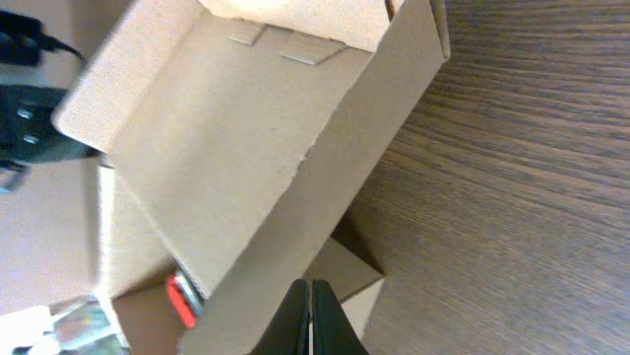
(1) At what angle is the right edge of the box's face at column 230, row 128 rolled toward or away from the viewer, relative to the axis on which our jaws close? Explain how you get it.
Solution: Normal (right, down, forward): x=-0.46, y=-0.27, z=-0.85
Line between the fingertips: x=1.00, y=0.01, z=0.00
Result: 28° toward.
